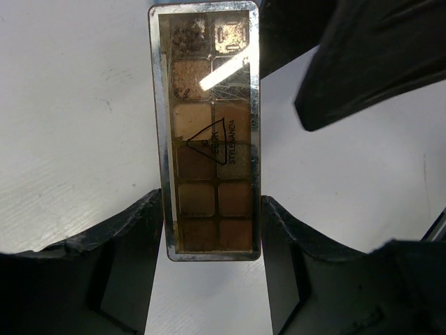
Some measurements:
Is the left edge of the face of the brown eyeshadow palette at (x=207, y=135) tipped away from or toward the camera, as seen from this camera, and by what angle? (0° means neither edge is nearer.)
5° away from the camera.

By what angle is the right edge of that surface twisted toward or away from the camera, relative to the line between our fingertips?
1° toward the camera.

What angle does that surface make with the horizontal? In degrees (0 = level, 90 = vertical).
32°.

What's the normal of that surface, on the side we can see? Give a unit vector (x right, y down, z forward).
(-0.03, 0.20, -0.98)

